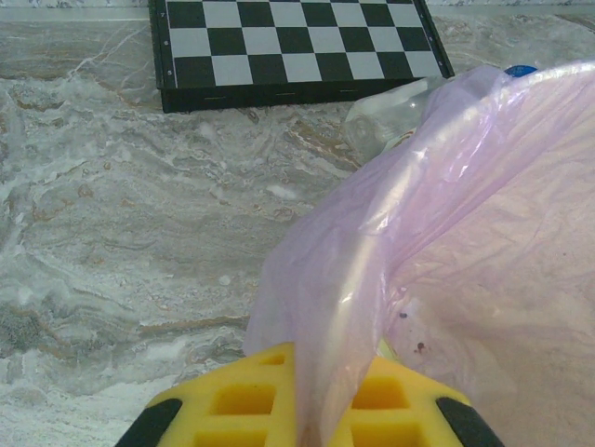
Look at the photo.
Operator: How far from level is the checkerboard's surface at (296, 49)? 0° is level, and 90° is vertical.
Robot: 0°
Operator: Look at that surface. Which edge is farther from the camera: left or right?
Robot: right
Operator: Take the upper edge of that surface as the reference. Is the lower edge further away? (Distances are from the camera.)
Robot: no
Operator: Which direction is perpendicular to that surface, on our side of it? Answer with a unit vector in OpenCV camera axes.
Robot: (0.18, -0.32, -0.93)
